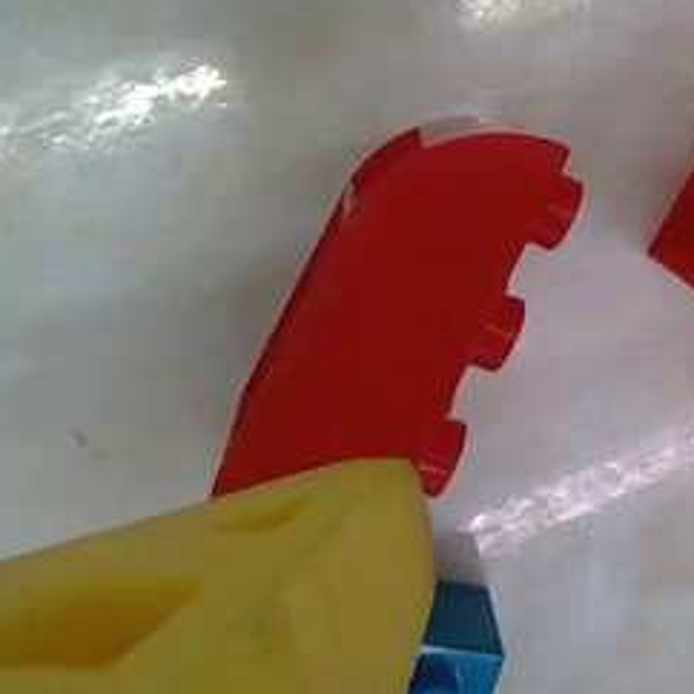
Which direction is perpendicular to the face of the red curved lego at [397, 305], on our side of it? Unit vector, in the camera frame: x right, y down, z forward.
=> x=0.00, y=0.25, z=-0.97
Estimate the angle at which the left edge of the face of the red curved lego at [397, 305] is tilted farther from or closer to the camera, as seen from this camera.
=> 2° closer to the camera
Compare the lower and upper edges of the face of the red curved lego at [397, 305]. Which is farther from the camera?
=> the lower edge
